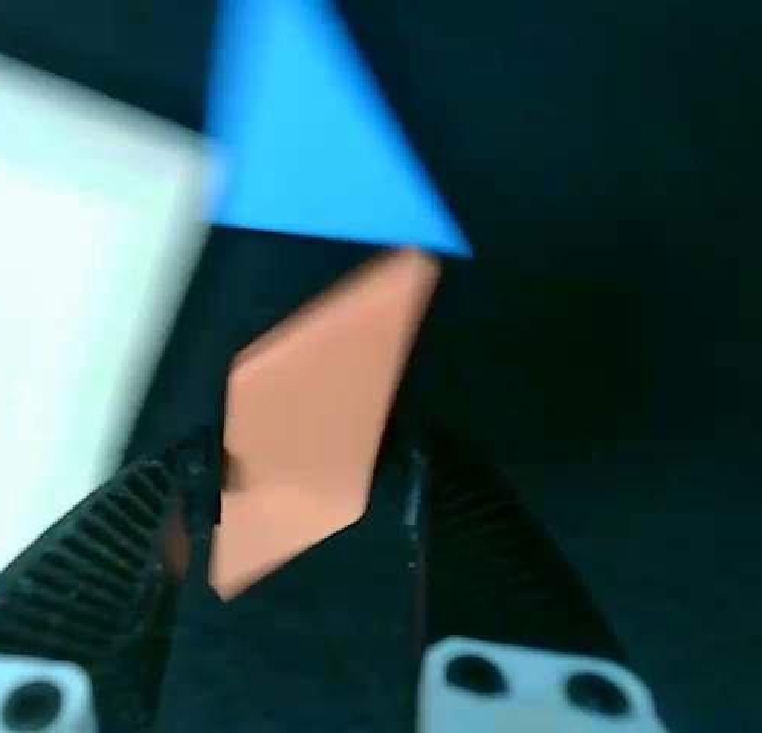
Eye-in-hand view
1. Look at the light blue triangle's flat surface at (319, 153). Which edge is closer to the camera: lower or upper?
Upper
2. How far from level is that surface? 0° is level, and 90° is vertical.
2 degrees
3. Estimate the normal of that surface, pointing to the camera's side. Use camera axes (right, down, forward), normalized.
x=0.11, y=0.53, z=-0.84
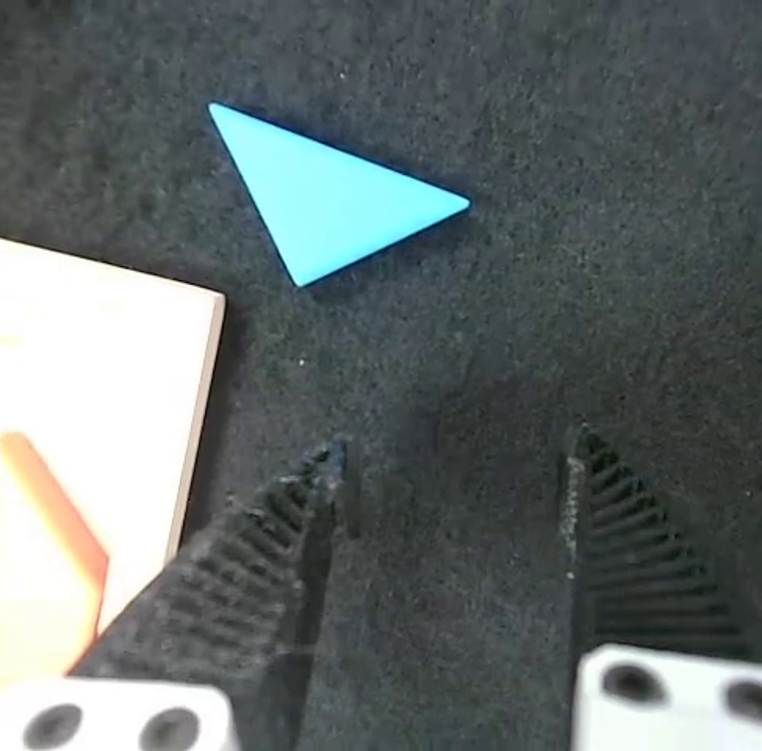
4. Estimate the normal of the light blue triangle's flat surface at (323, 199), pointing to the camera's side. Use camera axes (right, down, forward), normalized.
x=-0.02, y=0.18, z=-0.98
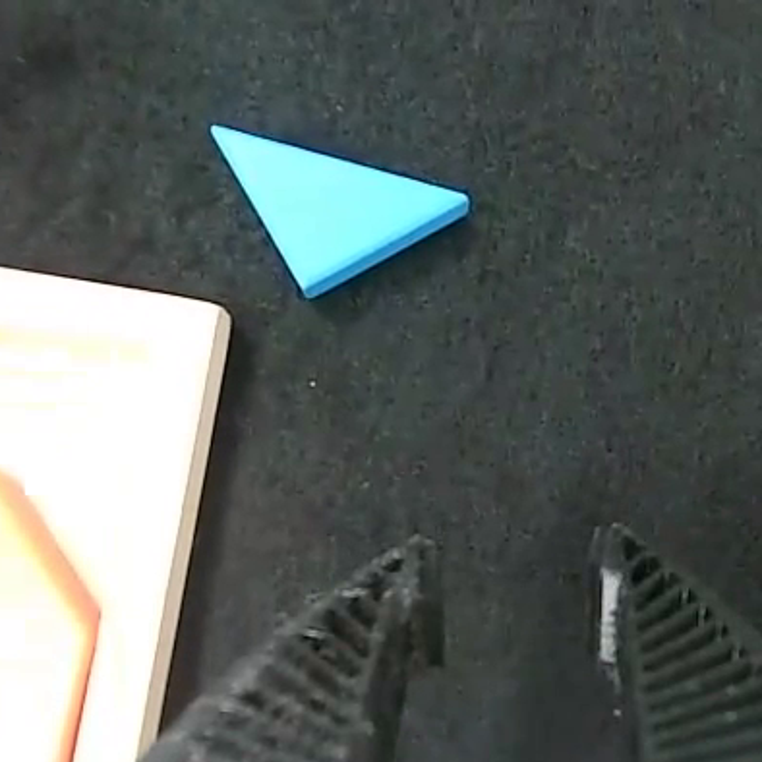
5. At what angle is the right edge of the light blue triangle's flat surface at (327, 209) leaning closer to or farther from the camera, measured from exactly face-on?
Closer by 8 degrees
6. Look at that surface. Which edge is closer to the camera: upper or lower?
Lower
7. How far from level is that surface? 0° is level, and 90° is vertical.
1 degree
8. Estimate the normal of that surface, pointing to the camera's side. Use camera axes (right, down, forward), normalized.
x=-0.08, y=-0.19, z=-0.98
